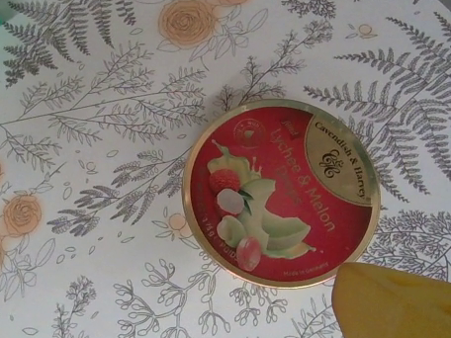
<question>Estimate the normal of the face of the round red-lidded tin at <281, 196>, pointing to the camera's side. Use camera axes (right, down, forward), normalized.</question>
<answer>[0.06, -0.14, -0.99]</answer>
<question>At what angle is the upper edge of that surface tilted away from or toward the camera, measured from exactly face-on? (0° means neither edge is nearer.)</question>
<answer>Away by 5°.</answer>
